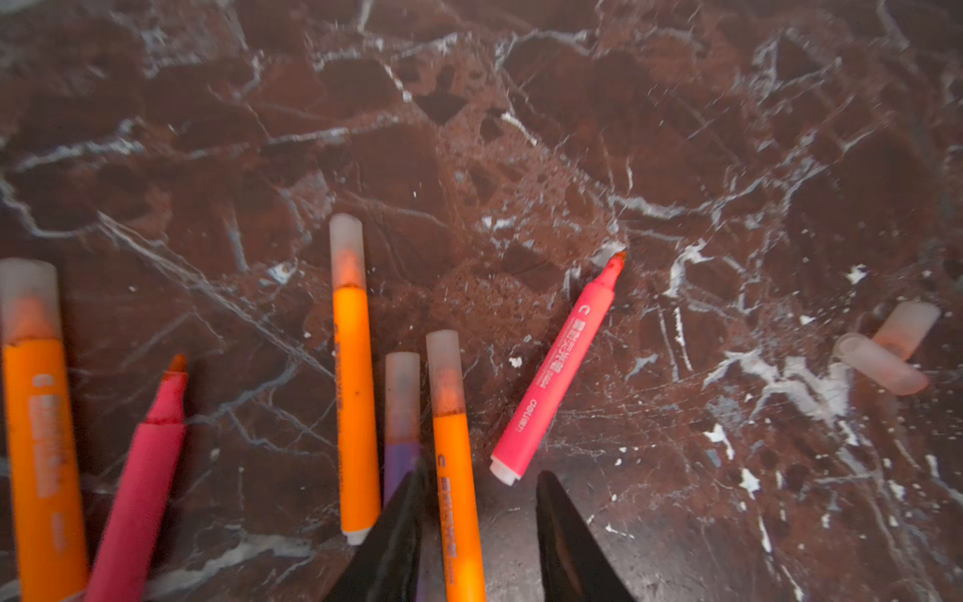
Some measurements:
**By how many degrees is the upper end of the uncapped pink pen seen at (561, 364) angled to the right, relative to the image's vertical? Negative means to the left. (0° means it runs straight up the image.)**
29

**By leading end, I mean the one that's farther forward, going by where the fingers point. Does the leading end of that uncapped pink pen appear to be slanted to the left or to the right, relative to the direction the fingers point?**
Right.

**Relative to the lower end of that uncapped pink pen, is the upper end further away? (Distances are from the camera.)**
Yes.

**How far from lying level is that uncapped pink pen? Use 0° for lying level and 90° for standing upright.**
4 deg.

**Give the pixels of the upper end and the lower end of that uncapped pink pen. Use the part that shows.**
(623, 250) and (498, 480)

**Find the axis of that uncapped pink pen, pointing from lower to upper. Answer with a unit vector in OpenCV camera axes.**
[0.56, -0.75, 0.35]

